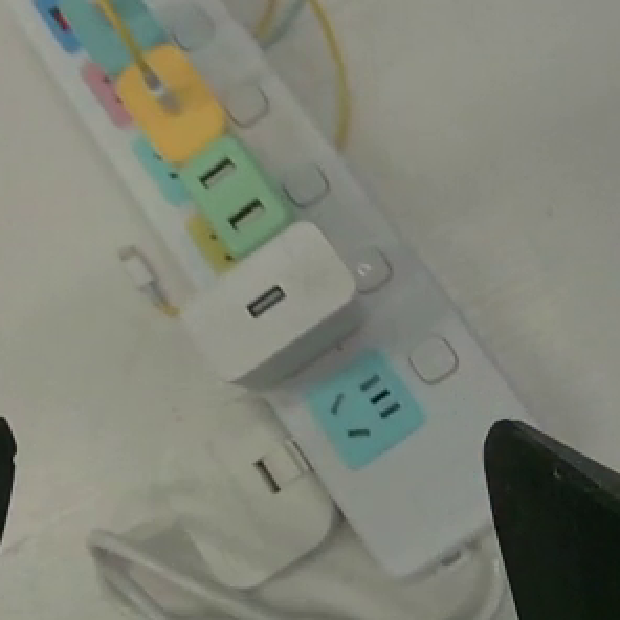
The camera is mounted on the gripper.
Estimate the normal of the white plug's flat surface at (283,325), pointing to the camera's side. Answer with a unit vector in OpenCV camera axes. [-0.11, -0.16, -0.98]
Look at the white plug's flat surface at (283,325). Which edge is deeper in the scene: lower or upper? Upper
